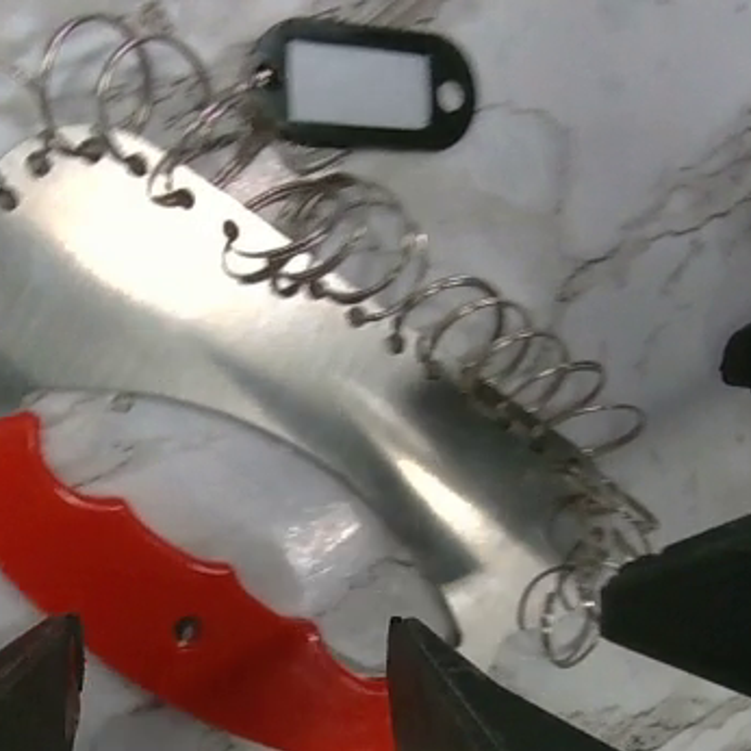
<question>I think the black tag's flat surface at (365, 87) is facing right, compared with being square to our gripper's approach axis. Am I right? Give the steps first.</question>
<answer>Normal (right, down, forward): (0.40, -0.03, -0.92)
Fingers: (-0.09, -0.64, 0.76)
Result: yes</answer>
